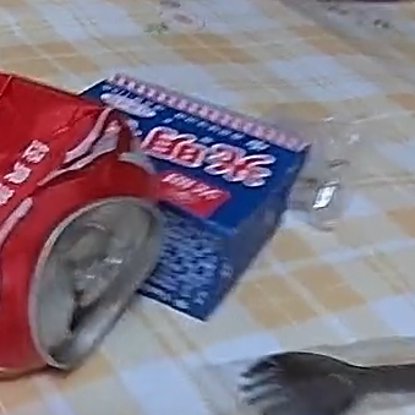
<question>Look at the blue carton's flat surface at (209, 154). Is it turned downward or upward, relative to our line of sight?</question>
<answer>up</answer>
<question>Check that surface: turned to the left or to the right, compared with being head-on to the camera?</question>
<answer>right</answer>
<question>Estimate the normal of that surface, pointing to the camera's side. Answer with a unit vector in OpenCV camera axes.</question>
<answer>[0.23, -0.81, -0.54]</answer>
